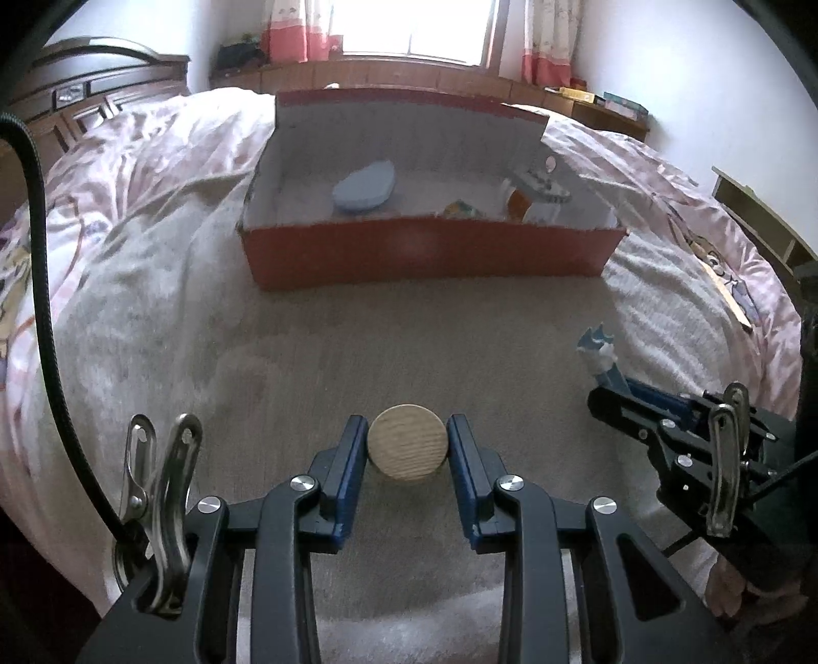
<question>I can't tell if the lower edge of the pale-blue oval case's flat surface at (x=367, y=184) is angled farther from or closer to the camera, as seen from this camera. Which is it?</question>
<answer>closer to the camera</answer>
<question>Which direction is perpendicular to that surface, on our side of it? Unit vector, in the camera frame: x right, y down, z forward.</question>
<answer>[0.12, -0.59, -0.80]</answer>
